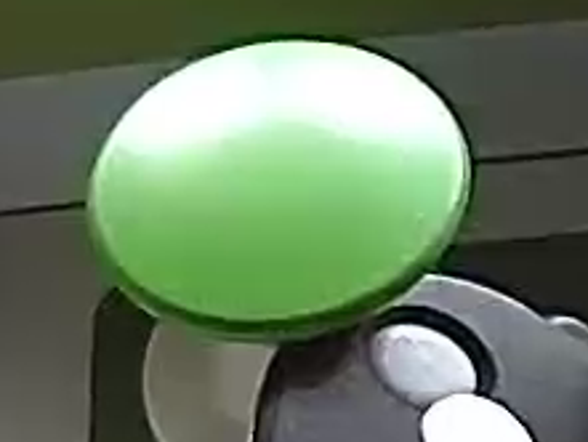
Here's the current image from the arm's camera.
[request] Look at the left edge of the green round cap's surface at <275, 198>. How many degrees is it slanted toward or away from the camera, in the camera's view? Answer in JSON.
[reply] {"direction": "away", "degrees": 8}
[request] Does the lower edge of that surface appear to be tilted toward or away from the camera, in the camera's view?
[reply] toward
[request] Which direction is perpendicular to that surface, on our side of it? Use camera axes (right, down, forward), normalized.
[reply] [-0.09, -0.63, -0.77]
